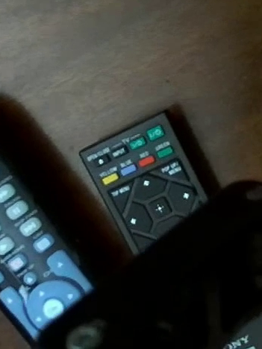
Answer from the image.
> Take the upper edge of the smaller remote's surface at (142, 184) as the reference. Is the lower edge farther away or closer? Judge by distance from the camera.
Farther away
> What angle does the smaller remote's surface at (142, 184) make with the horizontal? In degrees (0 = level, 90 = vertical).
2 degrees
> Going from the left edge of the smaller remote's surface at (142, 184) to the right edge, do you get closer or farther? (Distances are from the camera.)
Closer
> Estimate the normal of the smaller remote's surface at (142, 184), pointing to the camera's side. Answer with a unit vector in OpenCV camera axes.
[-0.26, 0.23, -0.94]
